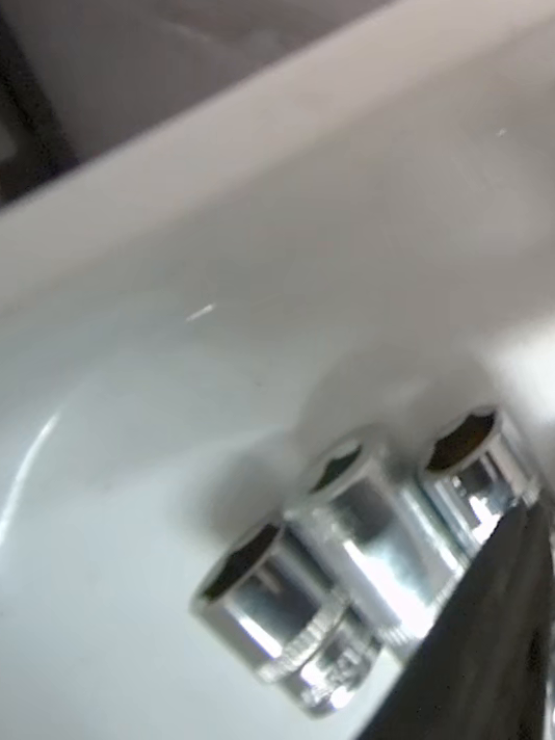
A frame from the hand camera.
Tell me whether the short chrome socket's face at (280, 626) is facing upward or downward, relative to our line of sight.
downward

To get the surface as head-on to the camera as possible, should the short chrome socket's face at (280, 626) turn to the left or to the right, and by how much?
turn it 9 degrees to the right

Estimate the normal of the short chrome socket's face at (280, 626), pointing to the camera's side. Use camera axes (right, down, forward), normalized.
(-0.19, 0.27, -0.94)

